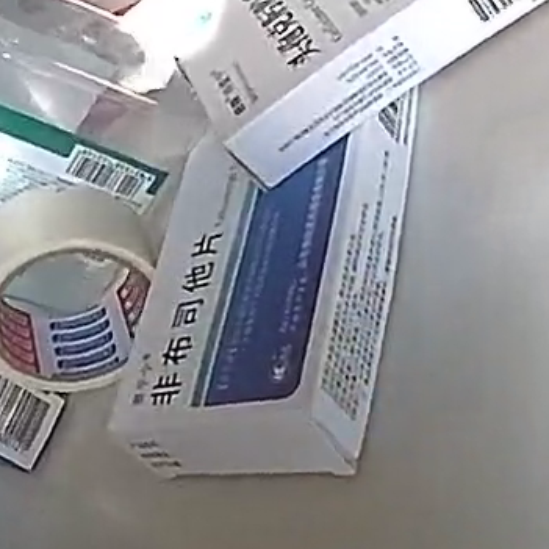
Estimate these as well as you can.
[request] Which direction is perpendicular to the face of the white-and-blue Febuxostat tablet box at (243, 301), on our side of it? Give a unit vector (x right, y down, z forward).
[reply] (-0.56, -0.55, -0.62)
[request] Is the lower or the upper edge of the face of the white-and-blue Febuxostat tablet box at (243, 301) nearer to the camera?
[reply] lower
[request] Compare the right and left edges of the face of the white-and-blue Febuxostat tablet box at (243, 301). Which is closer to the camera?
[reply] right
